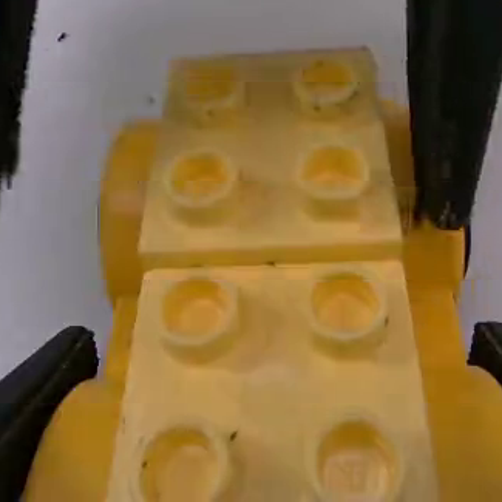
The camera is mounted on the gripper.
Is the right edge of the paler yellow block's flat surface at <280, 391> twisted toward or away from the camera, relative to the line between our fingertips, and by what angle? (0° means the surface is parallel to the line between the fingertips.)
Toward the camera by 2 degrees.

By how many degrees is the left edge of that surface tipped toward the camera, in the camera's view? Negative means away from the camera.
-4

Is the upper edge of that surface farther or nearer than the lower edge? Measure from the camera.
Farther.

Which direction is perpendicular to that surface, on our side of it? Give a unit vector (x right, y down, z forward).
[-0.10, -0.51, -0.85]

